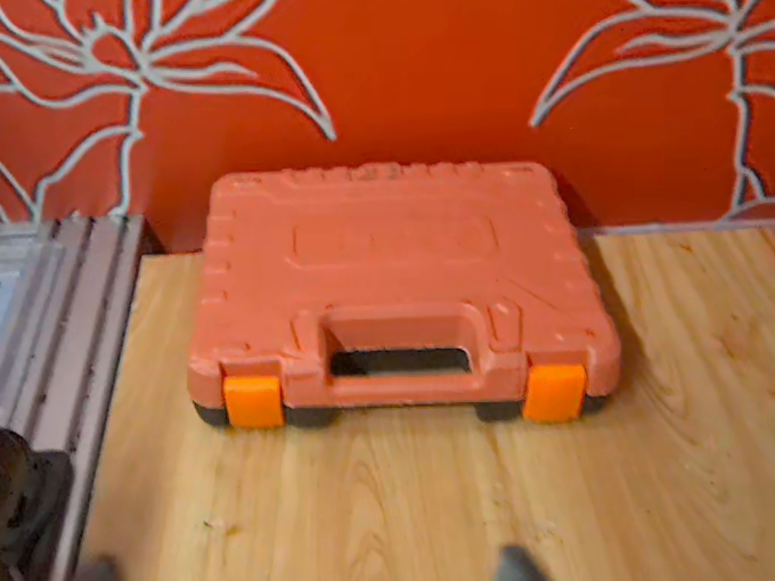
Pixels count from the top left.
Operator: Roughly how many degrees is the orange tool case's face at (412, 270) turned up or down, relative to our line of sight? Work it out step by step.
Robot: Normal (right, down, forward): [0.00, -0.69, -0.72]
Result: 45 degrees up
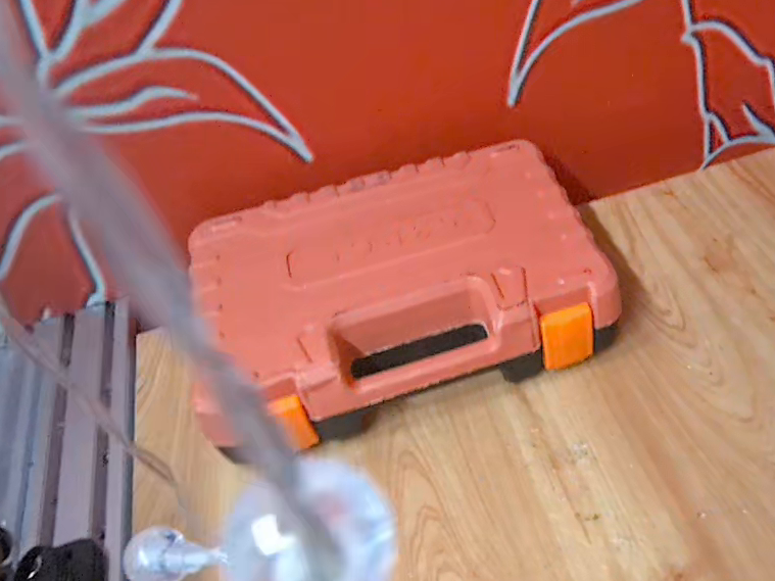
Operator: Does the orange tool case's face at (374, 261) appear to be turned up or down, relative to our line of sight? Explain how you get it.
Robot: Normal (right, down, forward): [-0.24, -0.75, -0.62]
Result: up
